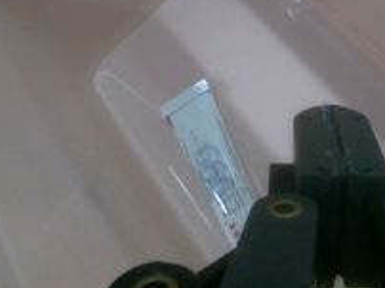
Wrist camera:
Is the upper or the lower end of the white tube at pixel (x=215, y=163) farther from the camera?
the upper end
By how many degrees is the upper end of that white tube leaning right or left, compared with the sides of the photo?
25° left
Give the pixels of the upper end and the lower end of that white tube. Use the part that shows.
(x=181, y=88) and (x=249, y=238)
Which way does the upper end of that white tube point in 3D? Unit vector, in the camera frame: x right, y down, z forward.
(-0.37, -0.84, 0.40)
